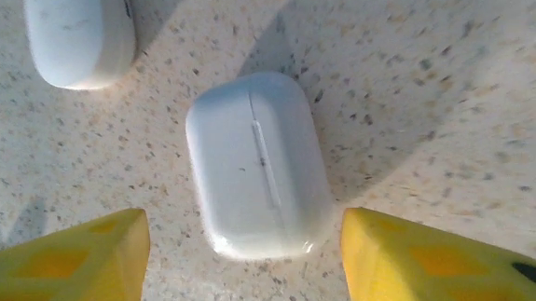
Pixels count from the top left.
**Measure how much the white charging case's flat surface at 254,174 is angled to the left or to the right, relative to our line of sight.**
left by 19 deg

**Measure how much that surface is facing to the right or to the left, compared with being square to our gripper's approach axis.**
left by 23 deg

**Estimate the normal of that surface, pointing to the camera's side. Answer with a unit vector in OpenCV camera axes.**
[-0.28, 0.10, -0.95]

